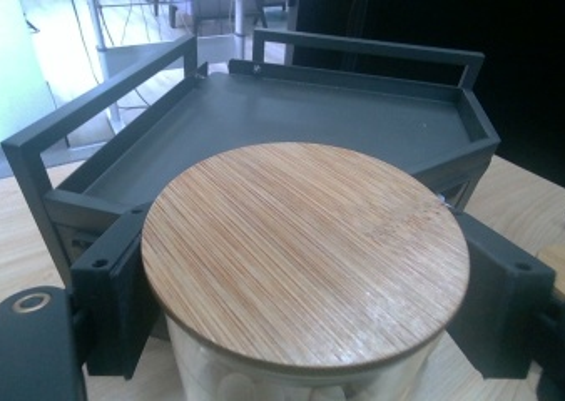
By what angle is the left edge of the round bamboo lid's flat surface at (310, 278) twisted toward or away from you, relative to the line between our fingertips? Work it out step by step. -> Normal (right, down, forward): (0.05, -0.77, -0.64)
Line between the fingertips: (1.00, 0.00, 0.06)
Result: 1° toward
